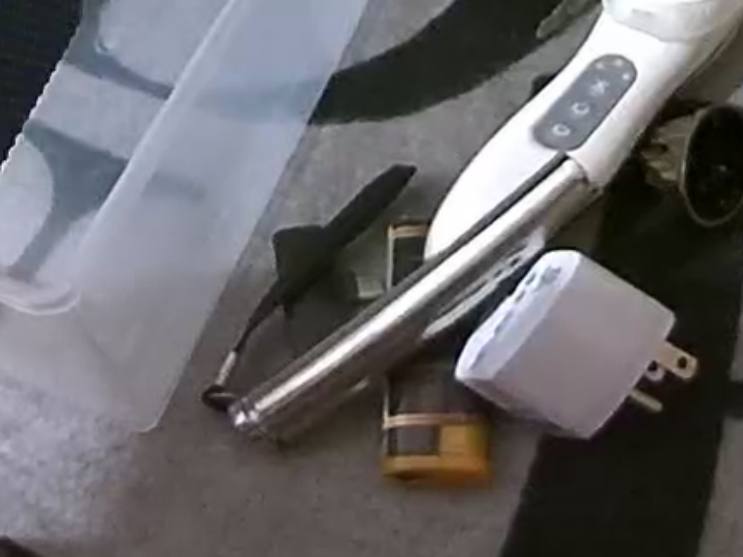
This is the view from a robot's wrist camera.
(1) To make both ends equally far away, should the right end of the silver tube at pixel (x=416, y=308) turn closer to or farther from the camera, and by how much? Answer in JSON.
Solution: {"turn": "farther", "degrees": 4}
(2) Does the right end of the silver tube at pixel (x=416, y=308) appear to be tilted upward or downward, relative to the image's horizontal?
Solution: up
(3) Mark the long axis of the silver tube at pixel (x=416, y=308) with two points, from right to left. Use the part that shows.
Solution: (x=580, y=168) and (x=245, y=437)
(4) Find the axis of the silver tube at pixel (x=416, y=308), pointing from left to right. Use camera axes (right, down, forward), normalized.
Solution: (0.76, -0.65, -0.08)
